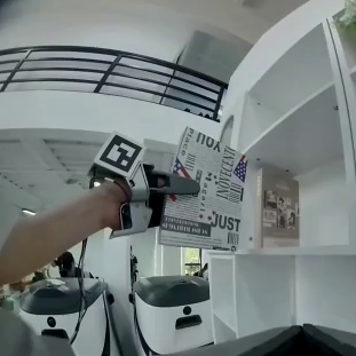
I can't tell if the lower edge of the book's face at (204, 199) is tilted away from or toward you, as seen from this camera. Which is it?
Toward

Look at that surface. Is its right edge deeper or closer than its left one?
Deeper

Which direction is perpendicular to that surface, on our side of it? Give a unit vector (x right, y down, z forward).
x=0.29, y=-0.29, z=-0.91

